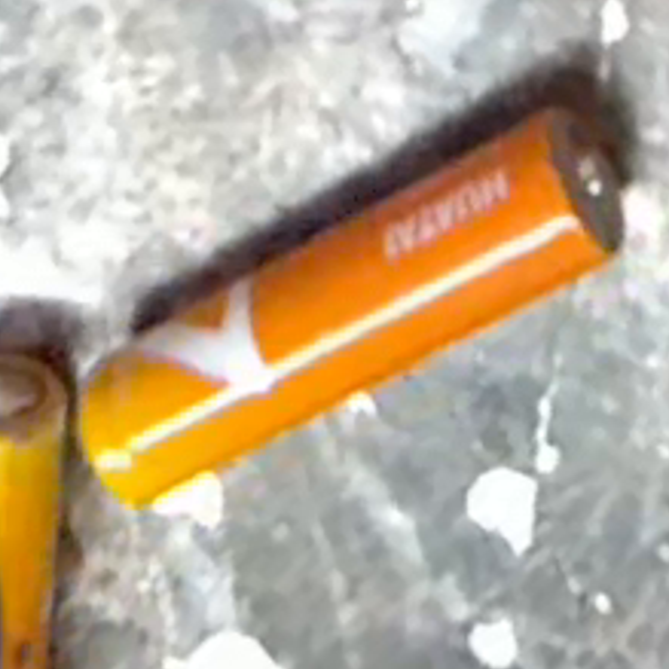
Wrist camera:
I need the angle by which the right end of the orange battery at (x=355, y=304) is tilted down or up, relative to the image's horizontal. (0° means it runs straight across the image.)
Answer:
29° up.
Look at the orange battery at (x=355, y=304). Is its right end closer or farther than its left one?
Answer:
Closer.
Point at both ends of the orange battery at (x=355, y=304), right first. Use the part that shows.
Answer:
(x=612, y=164) and (x=83, y=452)
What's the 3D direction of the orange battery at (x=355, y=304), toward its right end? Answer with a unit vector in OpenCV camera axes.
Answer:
[0.79, -0.36, -0.49]
